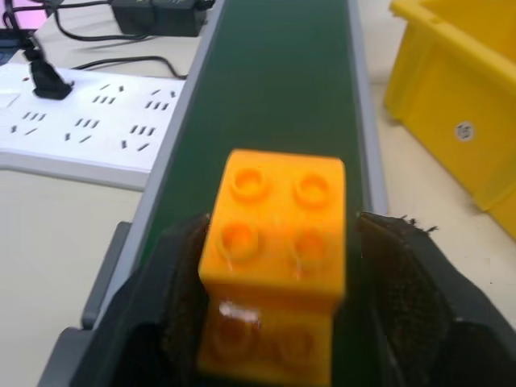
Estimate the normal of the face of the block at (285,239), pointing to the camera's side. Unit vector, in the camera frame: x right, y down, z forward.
x=-0.07, y=-0.53, z=-0.85
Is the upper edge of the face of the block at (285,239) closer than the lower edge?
no
